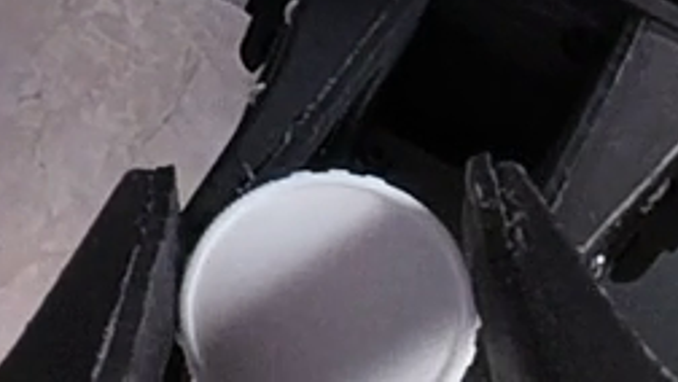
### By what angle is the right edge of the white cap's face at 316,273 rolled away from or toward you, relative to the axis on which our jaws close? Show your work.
Normal (right, down, forward): (0.11, -0.09, -0.99)
Line between the fingertips: (1.00, -0.02, 0.01)
Result: away by 6°

